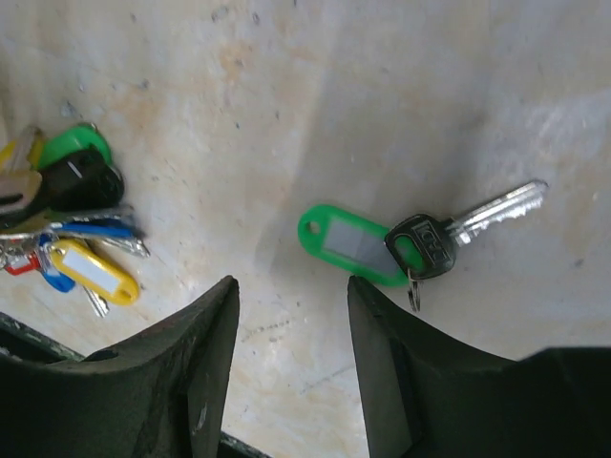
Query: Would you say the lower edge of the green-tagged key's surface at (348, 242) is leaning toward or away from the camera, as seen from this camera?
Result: away from the camera
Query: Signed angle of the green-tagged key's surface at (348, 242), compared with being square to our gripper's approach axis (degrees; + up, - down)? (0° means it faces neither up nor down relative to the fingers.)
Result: 24
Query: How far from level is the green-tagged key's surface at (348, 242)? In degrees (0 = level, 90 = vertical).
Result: 1 deg
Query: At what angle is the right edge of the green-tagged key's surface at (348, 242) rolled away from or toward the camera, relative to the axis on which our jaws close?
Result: toward the camera by 19 deg
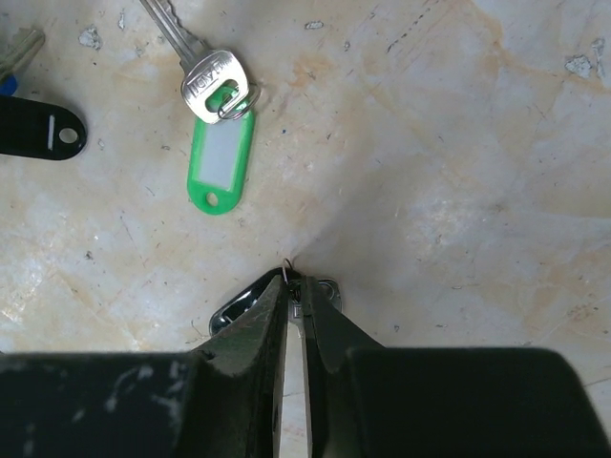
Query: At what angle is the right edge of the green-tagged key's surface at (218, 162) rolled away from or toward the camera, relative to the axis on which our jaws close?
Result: toward the camera by 11 deg
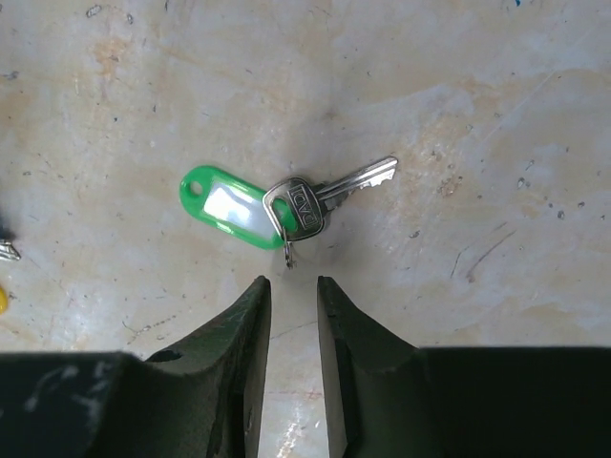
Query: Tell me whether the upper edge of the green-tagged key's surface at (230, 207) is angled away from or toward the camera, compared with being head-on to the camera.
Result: toward the camera
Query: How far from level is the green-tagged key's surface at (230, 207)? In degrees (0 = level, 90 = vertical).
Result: 1 deg
